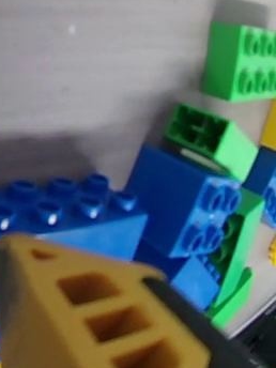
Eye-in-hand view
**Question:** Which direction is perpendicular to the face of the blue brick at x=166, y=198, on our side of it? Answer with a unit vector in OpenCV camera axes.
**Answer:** [-0.62, -0.09, -0.78]

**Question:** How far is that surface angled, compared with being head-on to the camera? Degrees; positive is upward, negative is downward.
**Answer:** 4

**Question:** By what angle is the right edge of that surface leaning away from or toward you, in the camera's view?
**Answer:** Toward by 35 degrees

